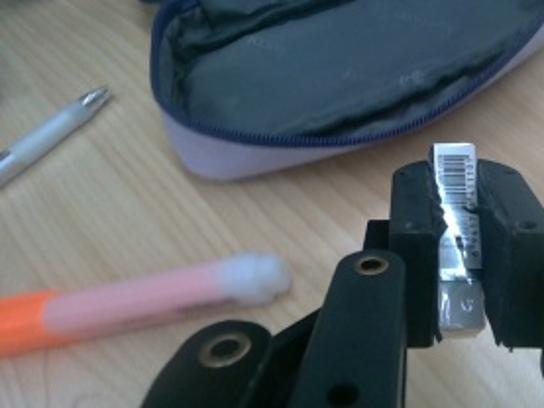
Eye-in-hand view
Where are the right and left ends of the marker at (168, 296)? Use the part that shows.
(289, 270) and (0, 333)
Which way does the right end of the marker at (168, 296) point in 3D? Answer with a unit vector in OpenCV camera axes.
x=0.94, y=-0.20, z=-0.28
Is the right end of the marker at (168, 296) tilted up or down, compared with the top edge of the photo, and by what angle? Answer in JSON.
{"direction": "up", "degrees": 12}
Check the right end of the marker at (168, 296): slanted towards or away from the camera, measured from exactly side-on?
Towards
